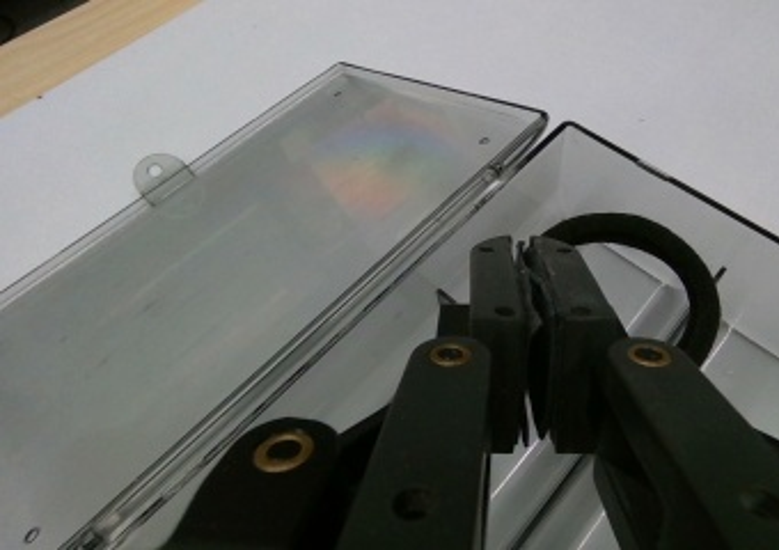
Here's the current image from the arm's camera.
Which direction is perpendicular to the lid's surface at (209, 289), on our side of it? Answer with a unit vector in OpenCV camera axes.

(-0.19, -0.49, -0.85)

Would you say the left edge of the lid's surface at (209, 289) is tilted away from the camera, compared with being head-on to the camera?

yes

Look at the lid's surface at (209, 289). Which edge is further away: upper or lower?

the upper edge

